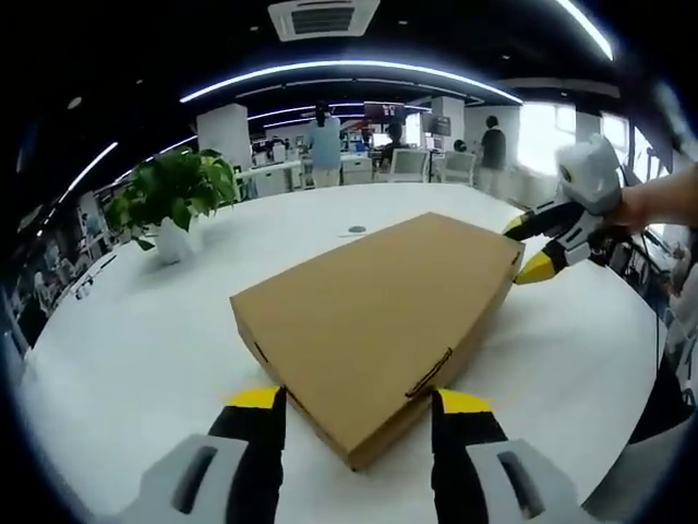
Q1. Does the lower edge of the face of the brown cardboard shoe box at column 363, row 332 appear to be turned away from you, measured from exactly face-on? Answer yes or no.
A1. No.

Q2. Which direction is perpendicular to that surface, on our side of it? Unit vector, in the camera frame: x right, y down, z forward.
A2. (-0.03, -0.85, -0.53)

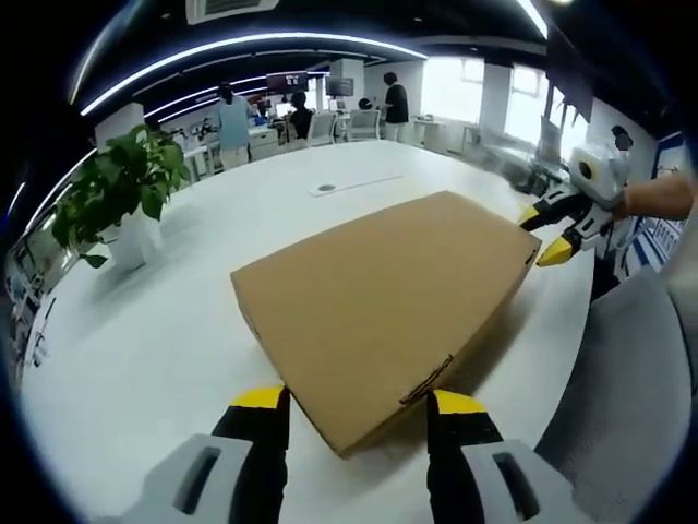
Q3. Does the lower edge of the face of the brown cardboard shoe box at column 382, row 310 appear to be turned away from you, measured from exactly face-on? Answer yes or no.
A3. No.

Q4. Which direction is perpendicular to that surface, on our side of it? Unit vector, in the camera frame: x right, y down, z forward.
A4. (-0.02, -0.77, -0.63)

